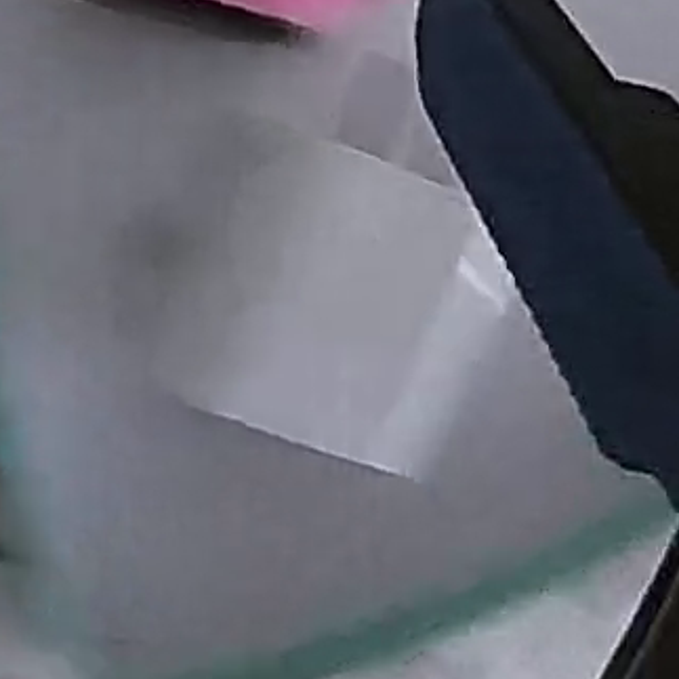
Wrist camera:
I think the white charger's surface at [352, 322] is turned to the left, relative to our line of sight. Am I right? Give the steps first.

Normal (right, down, forward): x=0.38, y=0.23, z=-0.90
Result: No

